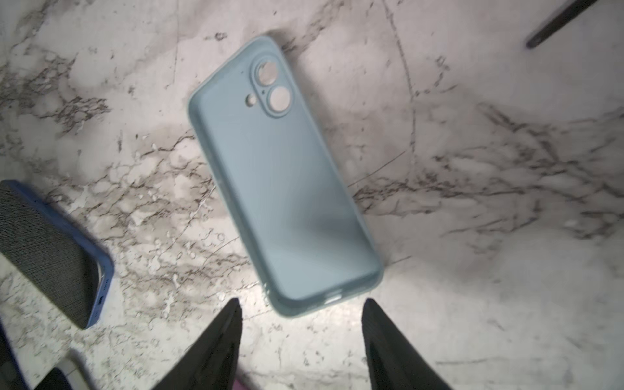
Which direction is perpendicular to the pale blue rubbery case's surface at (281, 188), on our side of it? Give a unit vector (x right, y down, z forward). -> (-0.23, 0.09, -0.97)
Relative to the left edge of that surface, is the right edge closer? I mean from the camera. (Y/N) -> Y
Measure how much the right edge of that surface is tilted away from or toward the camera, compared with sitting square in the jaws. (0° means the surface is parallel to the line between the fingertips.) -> Toward the camera by 16°
